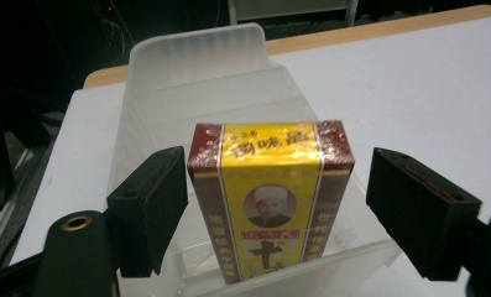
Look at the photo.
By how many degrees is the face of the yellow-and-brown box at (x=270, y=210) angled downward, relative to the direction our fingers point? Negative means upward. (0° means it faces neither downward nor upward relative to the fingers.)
26

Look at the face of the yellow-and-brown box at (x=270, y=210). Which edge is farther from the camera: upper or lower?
the lower edge

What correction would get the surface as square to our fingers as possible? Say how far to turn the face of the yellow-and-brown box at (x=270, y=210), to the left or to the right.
turn it to the left by 1 deg

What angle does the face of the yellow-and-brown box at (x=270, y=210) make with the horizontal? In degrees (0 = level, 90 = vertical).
87 deg

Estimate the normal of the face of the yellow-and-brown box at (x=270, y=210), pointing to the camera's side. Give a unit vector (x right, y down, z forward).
[-0.01, 0.69, -0.72]

